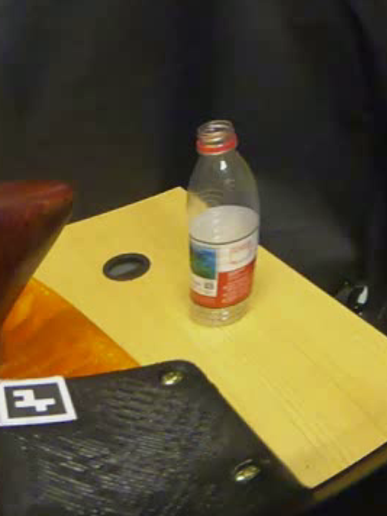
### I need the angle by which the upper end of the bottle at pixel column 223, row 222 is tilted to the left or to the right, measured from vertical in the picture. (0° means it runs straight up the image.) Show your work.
Ends: upper column 216, row 120; lower column 219, row 324
Result: 1 degree to the left

